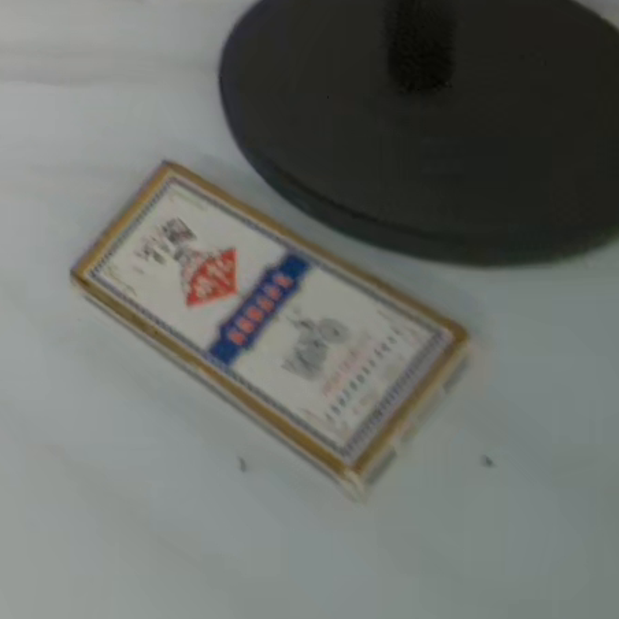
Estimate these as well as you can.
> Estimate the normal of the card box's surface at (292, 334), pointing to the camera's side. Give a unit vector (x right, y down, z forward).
[-0.04, -0.35, -0.94]
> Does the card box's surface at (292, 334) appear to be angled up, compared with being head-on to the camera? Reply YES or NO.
YES
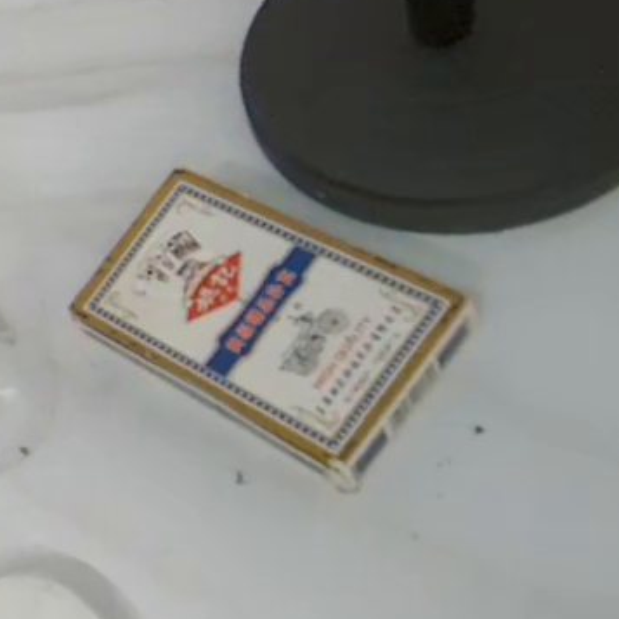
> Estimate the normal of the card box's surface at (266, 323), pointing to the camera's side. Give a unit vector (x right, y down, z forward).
[-0.16, -0.40, -0.90]
